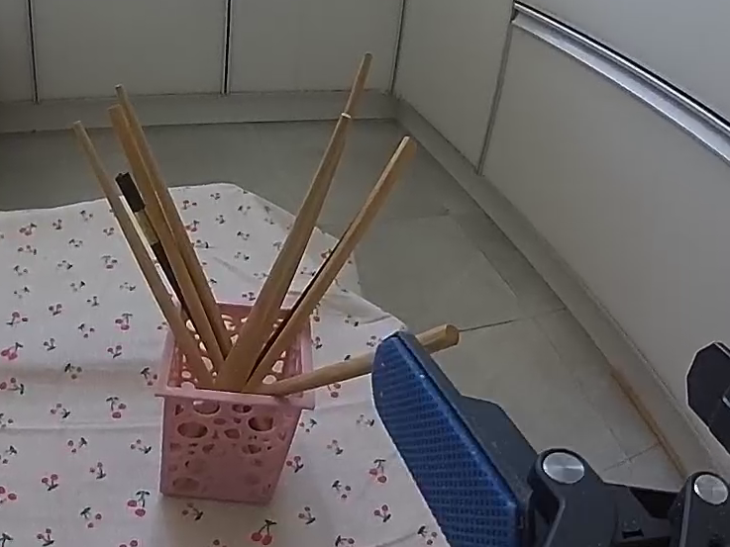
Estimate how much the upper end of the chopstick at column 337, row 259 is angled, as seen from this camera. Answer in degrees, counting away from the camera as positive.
-3

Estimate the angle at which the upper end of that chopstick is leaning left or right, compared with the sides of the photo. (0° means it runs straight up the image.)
right by 34 deg

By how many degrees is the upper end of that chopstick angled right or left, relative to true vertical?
right by 26 deg

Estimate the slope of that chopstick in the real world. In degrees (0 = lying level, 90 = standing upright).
51 deg

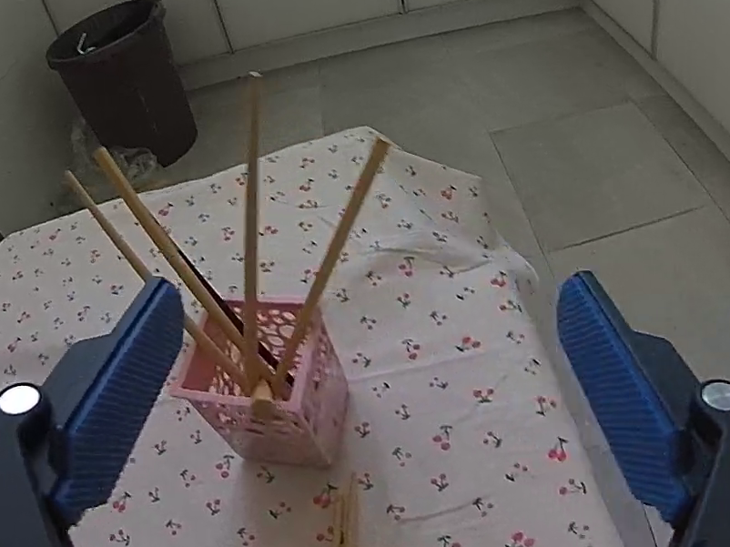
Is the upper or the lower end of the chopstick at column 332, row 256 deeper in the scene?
the lower end

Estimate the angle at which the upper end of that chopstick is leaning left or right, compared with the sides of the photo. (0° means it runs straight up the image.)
right by 24 deg

